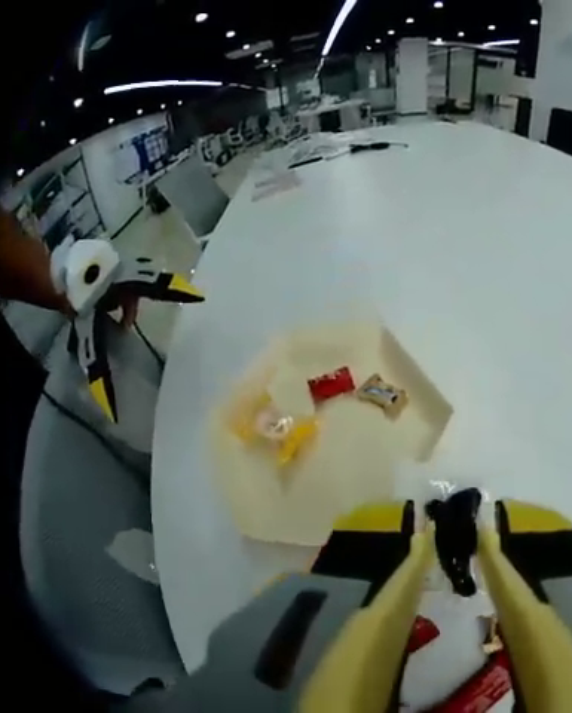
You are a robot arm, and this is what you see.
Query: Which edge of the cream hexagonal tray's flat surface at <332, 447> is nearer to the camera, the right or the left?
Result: Right
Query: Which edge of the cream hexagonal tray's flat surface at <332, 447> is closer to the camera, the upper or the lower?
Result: Lower
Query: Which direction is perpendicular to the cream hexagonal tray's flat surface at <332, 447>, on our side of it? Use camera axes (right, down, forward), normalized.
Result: [-0.39, -0.61, -0.69]
